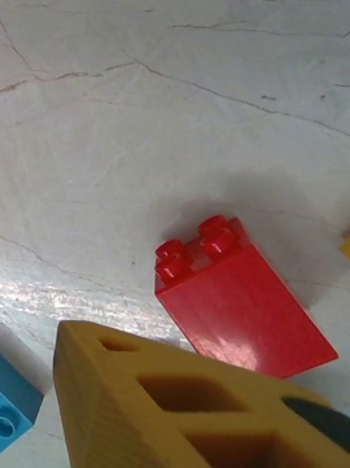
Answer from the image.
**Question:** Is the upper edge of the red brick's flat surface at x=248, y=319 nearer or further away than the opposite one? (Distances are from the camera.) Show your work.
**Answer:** Normal (right, down, forward): x=0.03, y=0.29, z=-0.96
Result: nearer

